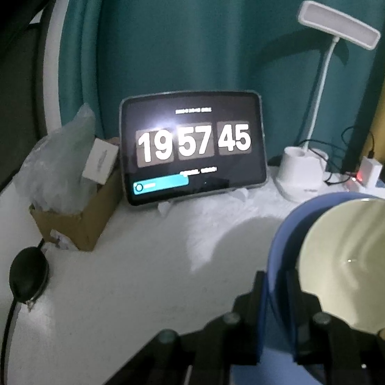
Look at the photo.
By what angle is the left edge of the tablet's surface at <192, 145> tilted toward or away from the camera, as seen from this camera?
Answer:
toward the camera by 8 degrees
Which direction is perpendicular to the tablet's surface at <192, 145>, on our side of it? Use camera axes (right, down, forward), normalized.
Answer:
x=0.15, y=0.03, z=-0.99
